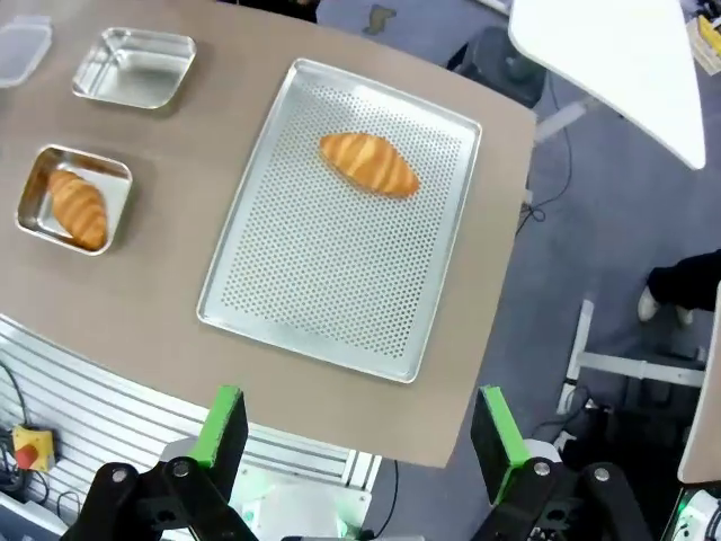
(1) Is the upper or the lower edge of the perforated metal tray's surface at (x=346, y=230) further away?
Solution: upper
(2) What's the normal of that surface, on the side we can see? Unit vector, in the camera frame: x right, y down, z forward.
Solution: [0.16, -0.09, -0.98]
